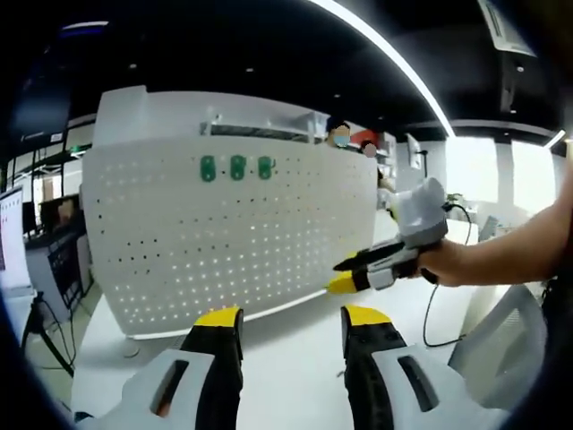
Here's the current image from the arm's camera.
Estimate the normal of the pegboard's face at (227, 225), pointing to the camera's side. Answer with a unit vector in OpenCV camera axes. (0.51, 0.14, -0.85)
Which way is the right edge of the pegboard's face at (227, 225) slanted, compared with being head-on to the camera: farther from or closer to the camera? Farther.
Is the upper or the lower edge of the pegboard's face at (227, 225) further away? Lower.
